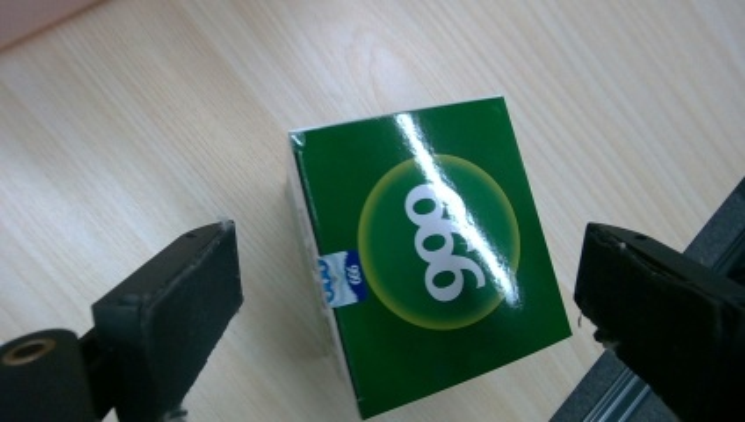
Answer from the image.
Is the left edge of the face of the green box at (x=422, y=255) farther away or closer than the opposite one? Closer
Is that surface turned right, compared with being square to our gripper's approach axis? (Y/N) Y
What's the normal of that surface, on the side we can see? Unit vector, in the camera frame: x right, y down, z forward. [0.20, -0.14, -0.97]
